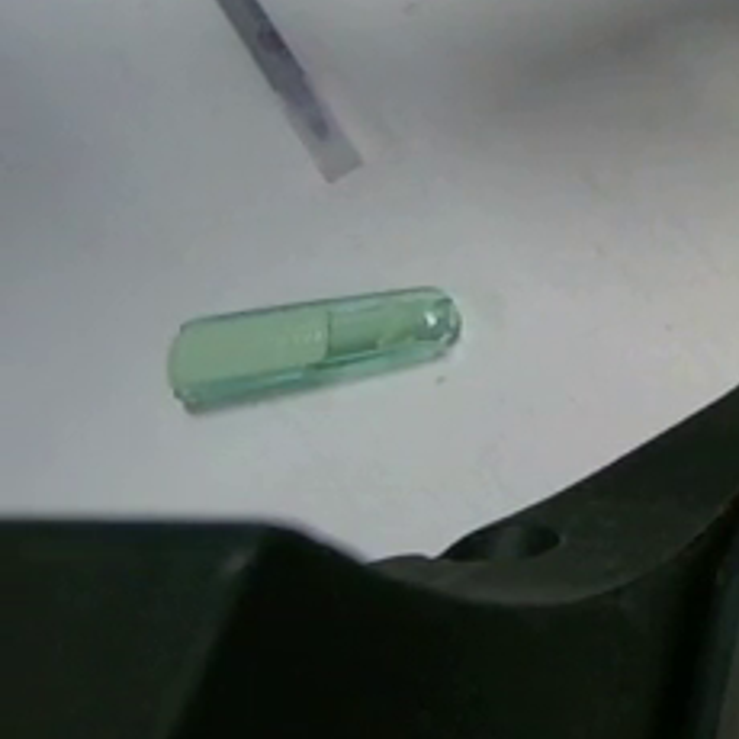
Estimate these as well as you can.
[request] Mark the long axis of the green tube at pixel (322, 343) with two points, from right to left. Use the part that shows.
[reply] (460, 316) and (169, 373)
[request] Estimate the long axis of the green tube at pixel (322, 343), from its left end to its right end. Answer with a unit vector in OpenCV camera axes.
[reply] x=0.92, y=-0.17, z=-0.35
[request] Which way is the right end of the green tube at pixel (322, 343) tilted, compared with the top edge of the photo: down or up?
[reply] up
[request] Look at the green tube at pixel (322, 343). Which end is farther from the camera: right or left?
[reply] left
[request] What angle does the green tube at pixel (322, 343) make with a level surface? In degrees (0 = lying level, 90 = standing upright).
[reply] 3 deg
